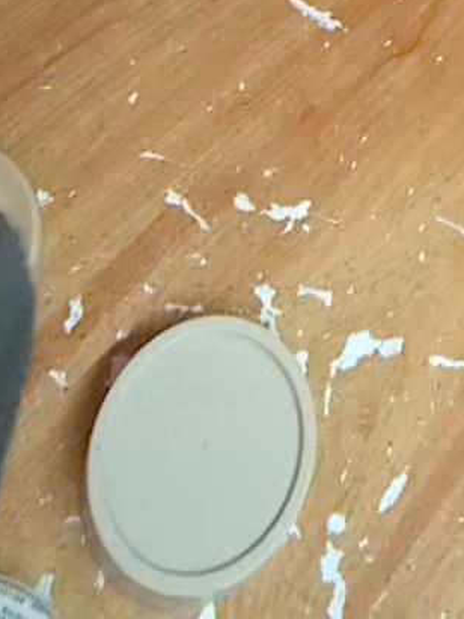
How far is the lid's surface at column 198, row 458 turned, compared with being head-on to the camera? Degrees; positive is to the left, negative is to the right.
-7
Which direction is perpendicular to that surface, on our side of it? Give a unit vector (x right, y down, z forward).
(0.14, -0.18, -0.97)
